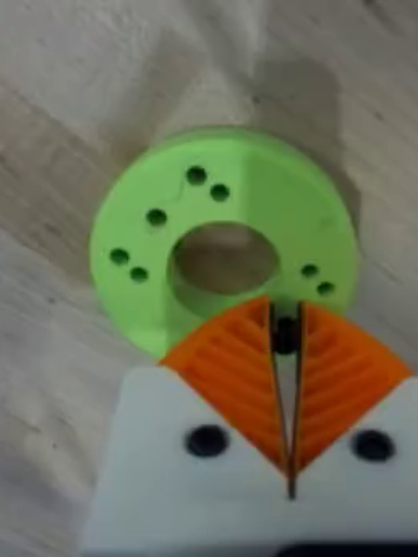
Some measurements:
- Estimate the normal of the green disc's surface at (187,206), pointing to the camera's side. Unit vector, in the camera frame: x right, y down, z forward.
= (-0.08, 0.47, -0.88)
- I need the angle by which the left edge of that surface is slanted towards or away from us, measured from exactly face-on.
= away from us by 7°
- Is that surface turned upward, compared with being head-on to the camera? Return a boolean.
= false
